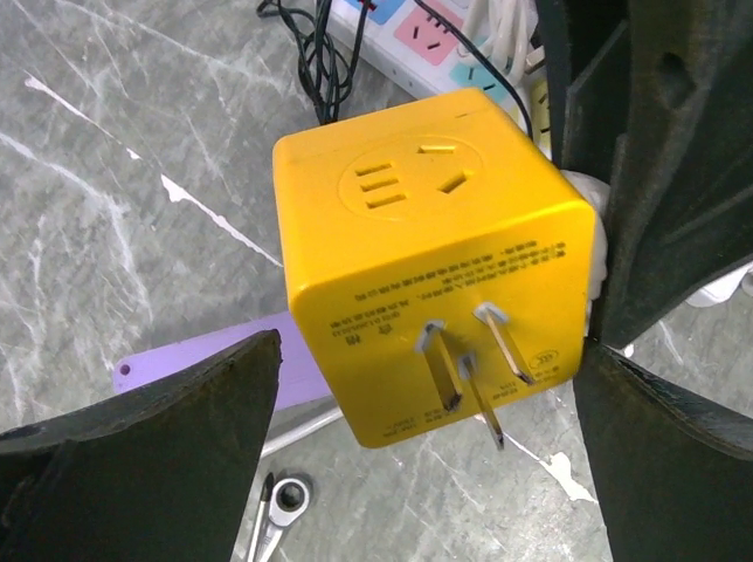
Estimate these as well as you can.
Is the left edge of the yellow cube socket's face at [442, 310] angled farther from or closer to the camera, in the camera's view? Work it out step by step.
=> Normal (right, down, forward): [0.20, 0.64, -0.75]
Result: Closer to the camera.
